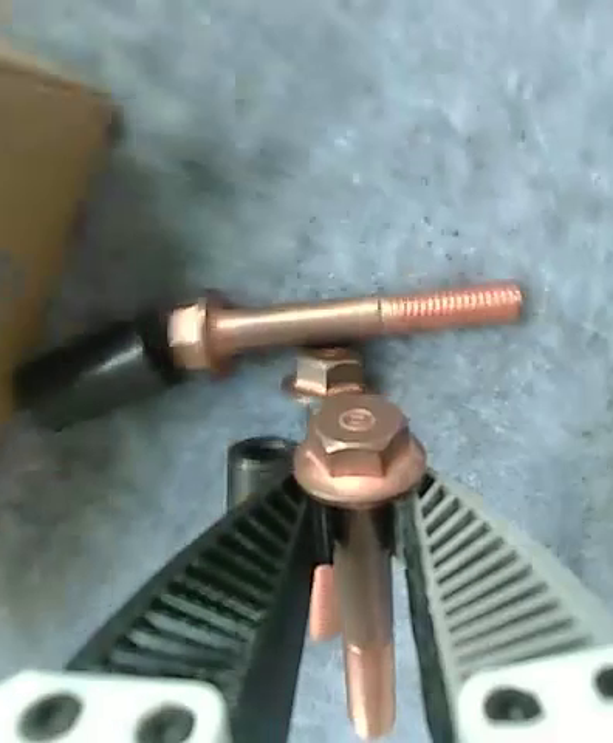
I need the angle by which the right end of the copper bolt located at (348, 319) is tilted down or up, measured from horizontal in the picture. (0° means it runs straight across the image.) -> 6 deg up
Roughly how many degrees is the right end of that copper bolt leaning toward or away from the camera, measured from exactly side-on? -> 10 deg toward the camera
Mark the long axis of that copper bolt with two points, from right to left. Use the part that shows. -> (522, 301) and (168, 338)
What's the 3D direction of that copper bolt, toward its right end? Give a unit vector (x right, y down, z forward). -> x=0.97, y=-0.09, z=-0.22
